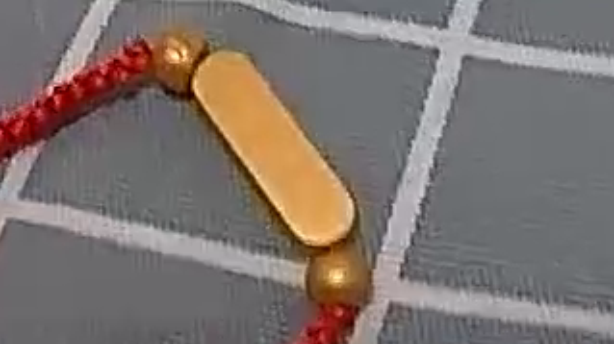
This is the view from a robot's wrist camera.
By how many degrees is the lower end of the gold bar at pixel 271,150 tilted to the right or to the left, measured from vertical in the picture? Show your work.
Ends: lower 341,244; upper 203,55
Result: Right by 36 degrees

